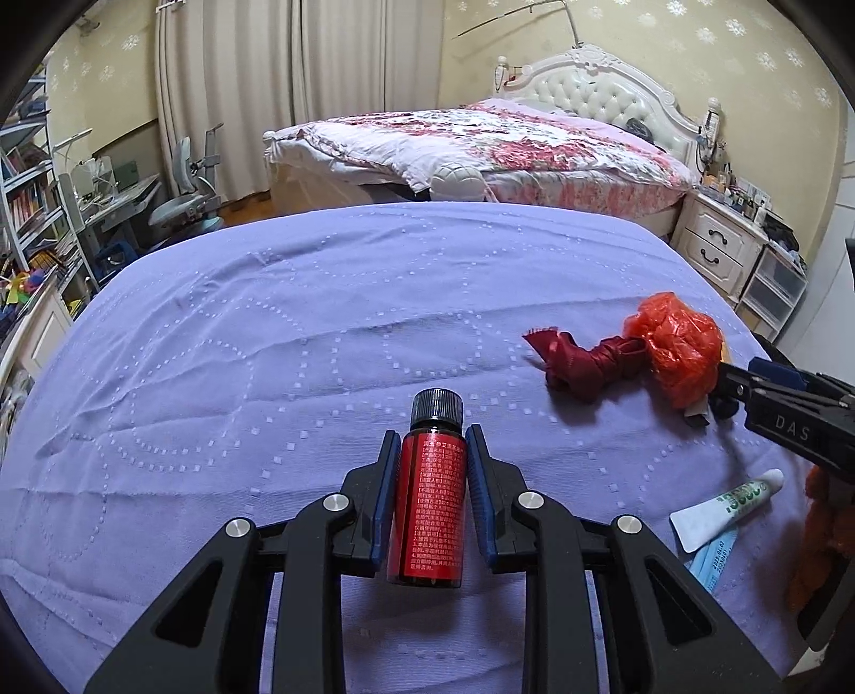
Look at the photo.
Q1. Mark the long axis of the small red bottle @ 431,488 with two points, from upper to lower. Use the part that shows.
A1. 440,388 and 422,586

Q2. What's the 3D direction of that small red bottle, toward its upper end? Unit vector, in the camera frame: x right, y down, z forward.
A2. [0.10, -0.76, 0.65]

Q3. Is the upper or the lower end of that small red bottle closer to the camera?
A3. Lower

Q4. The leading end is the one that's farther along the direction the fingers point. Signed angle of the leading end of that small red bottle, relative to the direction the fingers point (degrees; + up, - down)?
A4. 36

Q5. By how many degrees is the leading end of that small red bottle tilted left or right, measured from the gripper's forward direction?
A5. 6 deg right

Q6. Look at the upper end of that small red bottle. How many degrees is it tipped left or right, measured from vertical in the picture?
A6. 5 deg right

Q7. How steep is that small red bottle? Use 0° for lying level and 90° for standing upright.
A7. 5 deg

